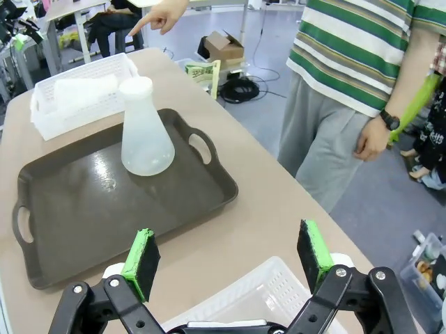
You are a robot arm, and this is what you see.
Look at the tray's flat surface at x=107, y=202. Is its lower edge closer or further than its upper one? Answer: closer
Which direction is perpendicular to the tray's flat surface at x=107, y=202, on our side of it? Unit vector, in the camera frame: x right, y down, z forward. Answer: x=0.06, y=-0.65, z=-0.76
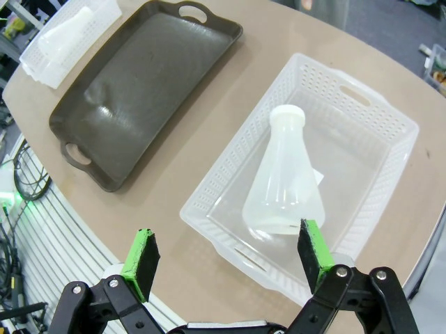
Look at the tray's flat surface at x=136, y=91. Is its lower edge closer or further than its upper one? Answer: closer
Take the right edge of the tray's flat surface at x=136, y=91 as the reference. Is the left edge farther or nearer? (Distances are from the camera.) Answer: farther
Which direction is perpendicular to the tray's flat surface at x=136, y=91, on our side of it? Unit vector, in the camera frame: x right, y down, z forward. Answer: x=-0.20, y=-0.23, z=-0.95
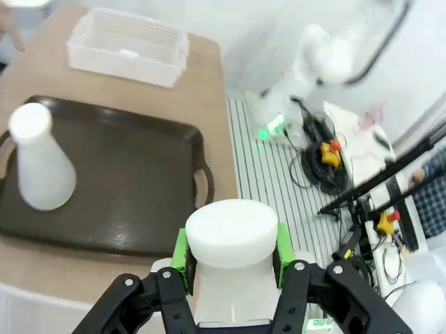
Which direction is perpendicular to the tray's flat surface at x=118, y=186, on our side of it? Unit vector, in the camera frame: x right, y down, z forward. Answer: x=0.42, y=-0.49, z=-0.76
